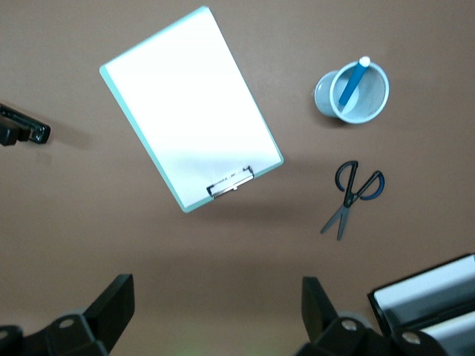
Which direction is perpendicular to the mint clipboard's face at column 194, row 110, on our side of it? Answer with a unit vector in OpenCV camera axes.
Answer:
[-0.01, 0.22, -0.98]
